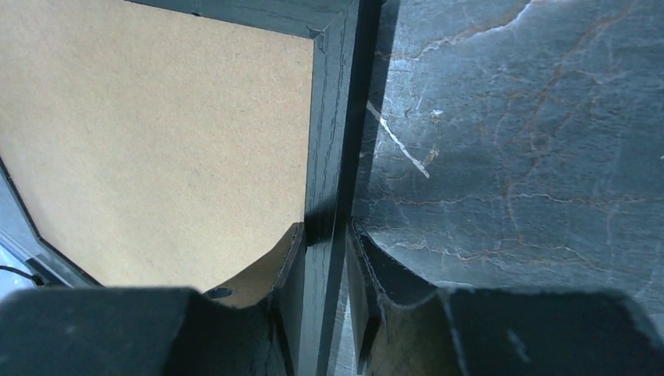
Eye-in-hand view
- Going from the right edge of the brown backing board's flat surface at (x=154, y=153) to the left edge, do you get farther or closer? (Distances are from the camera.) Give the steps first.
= Normal (right, down, forward): [-0.50, 0.42, -0.76]
Result: Farther.
